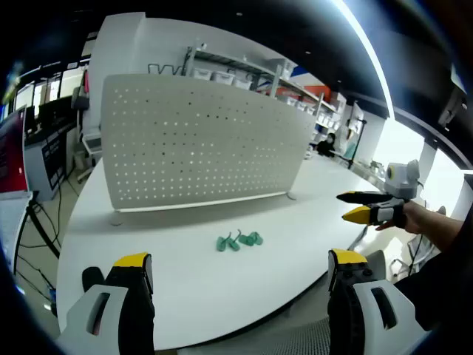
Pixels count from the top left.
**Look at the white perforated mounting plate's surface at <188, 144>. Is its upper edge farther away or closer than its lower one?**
Closer

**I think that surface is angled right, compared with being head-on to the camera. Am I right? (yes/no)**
Yes

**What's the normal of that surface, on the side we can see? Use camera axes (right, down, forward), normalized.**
[0.46, 0.49, -0.74]

